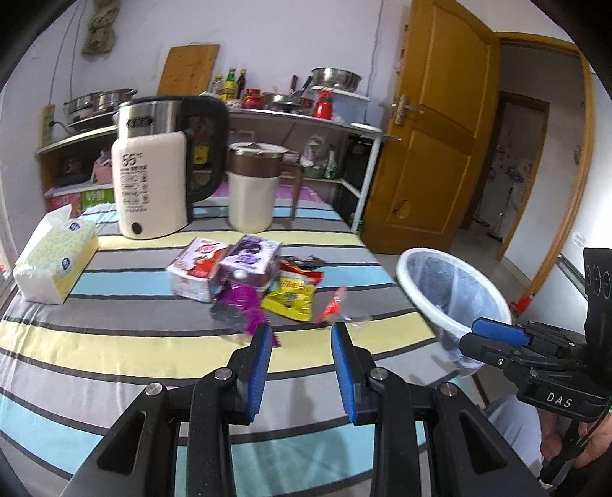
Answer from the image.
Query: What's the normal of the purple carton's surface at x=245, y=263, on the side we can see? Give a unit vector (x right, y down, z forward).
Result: (0.22, -0.84, -0.50)
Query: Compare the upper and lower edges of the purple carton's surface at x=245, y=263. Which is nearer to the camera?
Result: the lower edge
